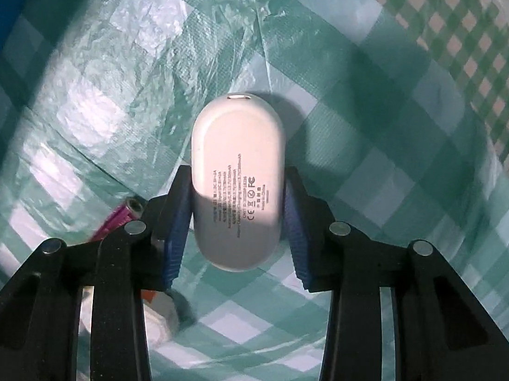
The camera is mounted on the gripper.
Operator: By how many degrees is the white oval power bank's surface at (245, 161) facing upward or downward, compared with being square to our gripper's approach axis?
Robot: 18 degrees up
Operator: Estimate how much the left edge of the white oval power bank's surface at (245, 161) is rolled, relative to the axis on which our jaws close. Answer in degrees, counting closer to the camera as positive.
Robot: 1
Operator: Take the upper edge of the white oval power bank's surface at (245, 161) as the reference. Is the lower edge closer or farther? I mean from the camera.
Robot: farther
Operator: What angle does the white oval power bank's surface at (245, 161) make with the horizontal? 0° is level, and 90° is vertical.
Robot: 10 degrees
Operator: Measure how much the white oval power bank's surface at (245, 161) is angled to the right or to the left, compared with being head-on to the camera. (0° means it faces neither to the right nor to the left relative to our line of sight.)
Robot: 3 degrees right
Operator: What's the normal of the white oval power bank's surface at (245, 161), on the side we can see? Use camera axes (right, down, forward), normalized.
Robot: x=0.09, y=0.25, z=-0.96
